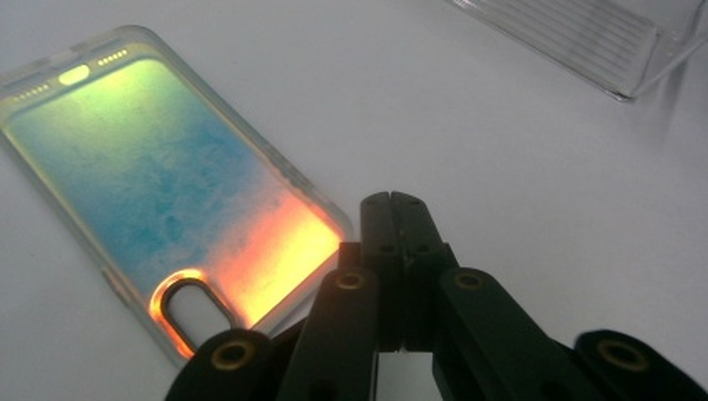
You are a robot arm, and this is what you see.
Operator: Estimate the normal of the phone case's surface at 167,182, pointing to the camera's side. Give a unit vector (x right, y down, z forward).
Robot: x=0.16, y=-0.45, z=-0.88
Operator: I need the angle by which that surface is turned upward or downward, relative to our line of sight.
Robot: Up by 30 degrees
